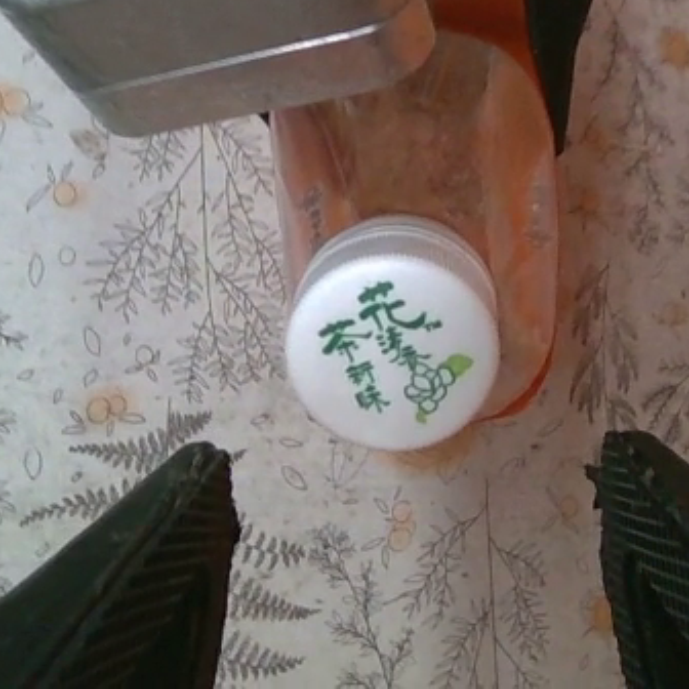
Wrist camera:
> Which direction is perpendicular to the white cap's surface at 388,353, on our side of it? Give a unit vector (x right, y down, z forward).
(-0.10, 0.46, -0.88)
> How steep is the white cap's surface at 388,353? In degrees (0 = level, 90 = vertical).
32°.
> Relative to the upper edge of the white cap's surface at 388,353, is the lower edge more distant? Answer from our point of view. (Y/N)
Y
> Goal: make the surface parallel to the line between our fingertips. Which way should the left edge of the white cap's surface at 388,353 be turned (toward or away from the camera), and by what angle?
Turn it 1° toward the camera.
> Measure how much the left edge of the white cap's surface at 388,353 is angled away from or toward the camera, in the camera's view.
3° away from the camera.
